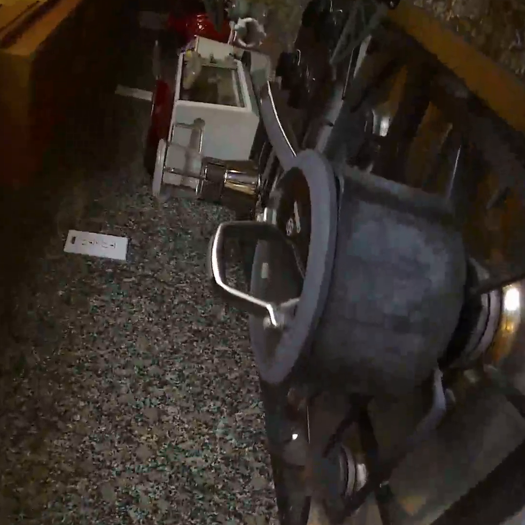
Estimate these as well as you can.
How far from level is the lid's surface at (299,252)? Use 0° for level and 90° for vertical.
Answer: 3 degrees
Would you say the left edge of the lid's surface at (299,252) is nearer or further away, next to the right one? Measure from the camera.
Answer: further away
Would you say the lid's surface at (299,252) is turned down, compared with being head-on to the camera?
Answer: no
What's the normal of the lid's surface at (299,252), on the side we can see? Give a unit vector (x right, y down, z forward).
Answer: (-0.94, -0.21, -0.26)
